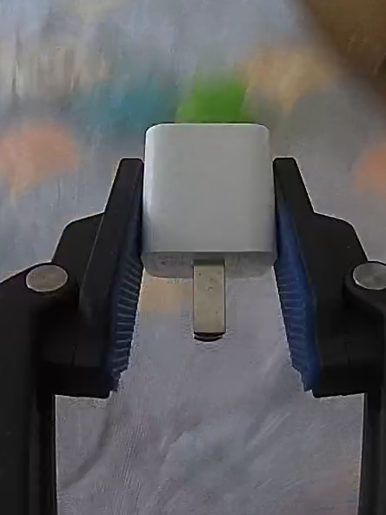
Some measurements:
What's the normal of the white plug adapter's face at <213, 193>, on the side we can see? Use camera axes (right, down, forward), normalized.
(-0.02, -0.30, -0.95)

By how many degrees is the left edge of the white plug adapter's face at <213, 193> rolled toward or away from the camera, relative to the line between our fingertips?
1° away from the camera

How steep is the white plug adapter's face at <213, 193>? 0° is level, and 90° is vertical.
11°

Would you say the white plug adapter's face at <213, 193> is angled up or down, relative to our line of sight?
up

